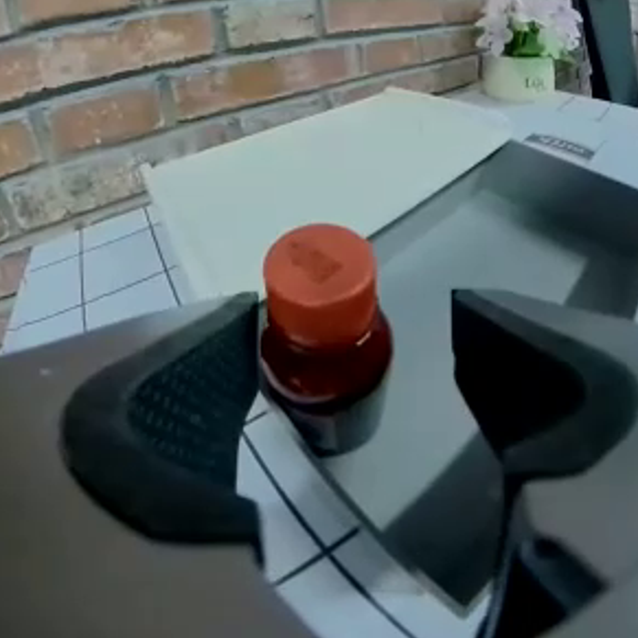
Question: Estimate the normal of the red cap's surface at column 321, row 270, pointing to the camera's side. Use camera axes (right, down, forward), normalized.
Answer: x=-0.11, y=-0.47, z=-0.88

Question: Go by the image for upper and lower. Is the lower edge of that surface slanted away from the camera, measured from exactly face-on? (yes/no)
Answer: no

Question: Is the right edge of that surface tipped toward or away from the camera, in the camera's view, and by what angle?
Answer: toward by 7°

